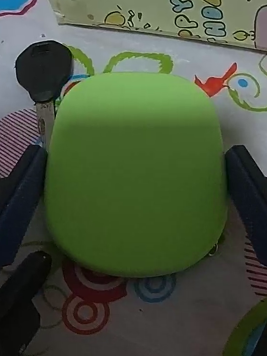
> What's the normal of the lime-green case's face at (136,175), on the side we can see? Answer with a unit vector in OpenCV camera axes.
(0.00, -0.33, -0.95)
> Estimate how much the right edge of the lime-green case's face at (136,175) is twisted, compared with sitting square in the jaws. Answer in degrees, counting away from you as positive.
0
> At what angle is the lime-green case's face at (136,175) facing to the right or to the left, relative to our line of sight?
0°
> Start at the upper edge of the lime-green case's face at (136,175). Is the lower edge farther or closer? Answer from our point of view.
closer
